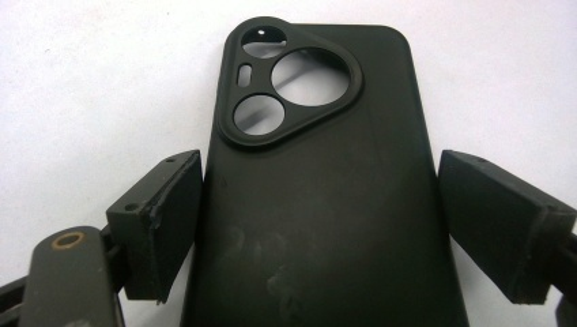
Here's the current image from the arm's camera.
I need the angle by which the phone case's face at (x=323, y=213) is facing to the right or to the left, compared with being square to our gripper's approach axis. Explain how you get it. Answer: Normal (right, down, forward): [-0.02, -0.40, -0.92]
Fingers: [0.00, -0.30, 0.95]
Result: To the left by 1°.
